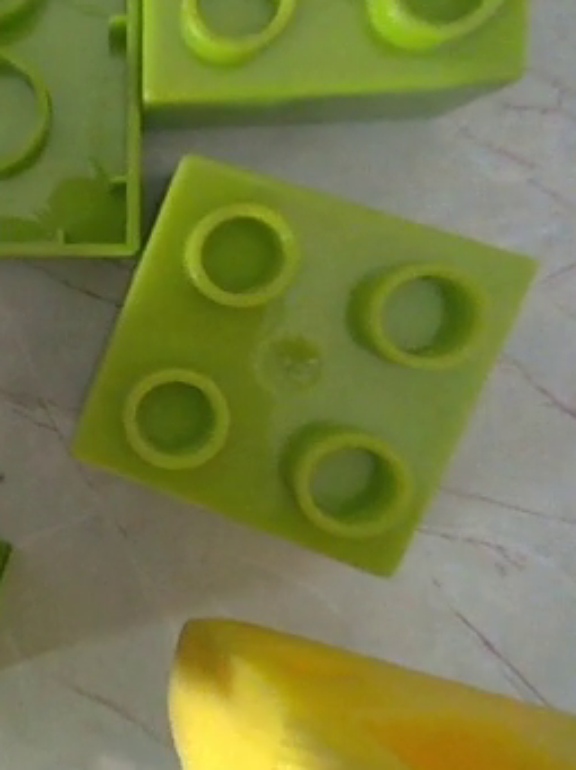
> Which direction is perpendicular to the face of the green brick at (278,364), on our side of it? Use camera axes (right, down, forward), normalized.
x=0.17, y=0.14, z=-0.98
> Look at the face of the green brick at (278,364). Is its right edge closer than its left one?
No.
